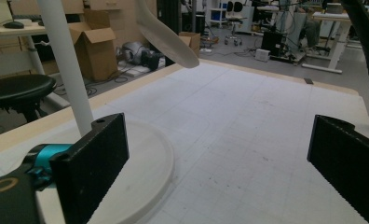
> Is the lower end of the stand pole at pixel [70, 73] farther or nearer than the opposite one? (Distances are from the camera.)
farther
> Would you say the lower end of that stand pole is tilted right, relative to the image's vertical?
yep
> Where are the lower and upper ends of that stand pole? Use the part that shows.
[88, 134] and [48, 0]
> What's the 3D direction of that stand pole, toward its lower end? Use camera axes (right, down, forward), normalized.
[-0.01, 0.85, 0.52]
